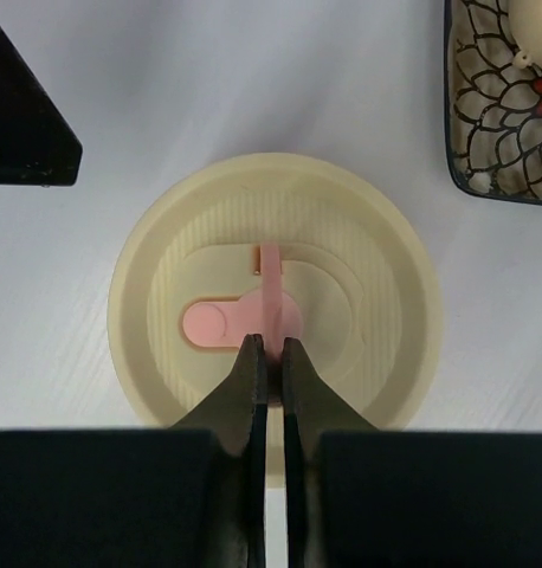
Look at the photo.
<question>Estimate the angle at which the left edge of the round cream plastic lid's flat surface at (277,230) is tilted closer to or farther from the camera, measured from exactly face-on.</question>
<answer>Farther by 6°</answer>
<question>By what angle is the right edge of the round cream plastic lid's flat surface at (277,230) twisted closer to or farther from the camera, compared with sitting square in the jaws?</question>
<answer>Closer by 6°</answer>
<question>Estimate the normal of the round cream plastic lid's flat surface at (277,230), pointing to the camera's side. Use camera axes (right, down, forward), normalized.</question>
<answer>x=-0.13, y=0.01, z=-0.99</answer>
